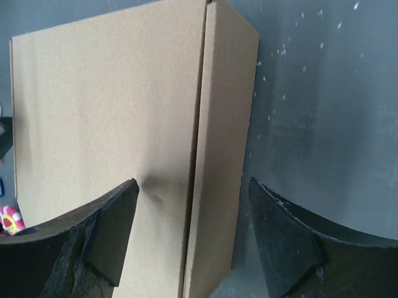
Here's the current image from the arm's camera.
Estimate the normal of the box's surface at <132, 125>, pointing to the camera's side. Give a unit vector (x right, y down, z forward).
x=-0.58, y=0.08, z=-0.81
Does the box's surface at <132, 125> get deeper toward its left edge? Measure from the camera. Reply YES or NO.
YES
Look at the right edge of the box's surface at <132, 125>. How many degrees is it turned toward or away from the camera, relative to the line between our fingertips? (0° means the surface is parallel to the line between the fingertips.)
toward by 36 deg
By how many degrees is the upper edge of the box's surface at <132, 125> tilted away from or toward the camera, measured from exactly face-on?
toward by 1 deg
